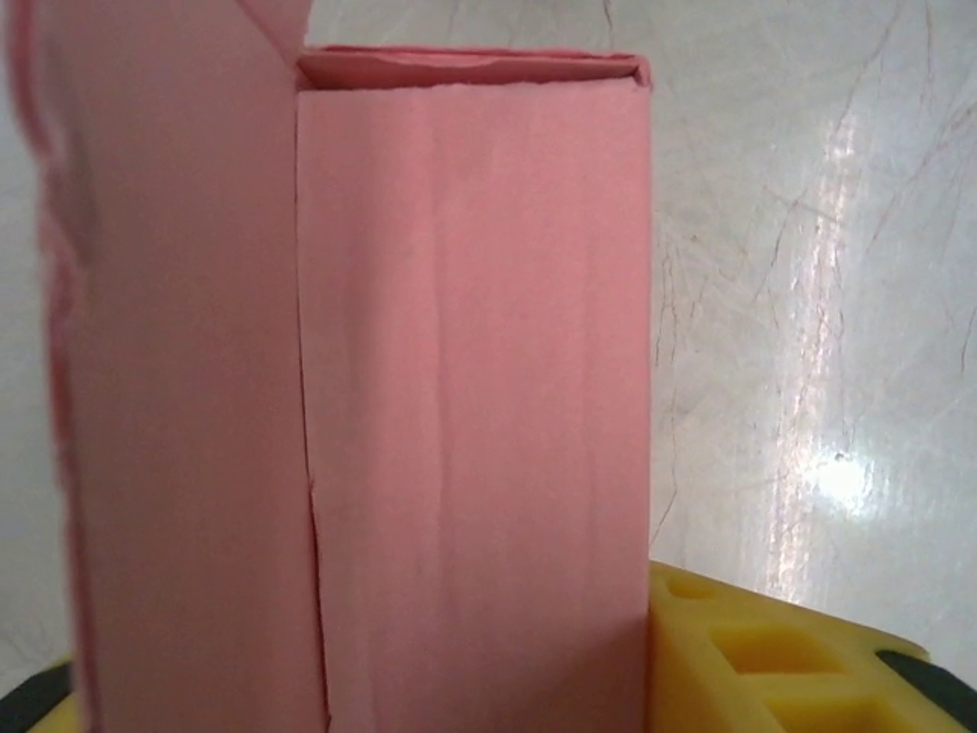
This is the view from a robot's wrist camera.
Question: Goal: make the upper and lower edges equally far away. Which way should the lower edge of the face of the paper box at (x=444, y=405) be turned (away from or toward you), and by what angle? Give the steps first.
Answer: Normal (right, down, forward): (0.04, 0.09, -1.00)
Result: Turn it toward me by 9°

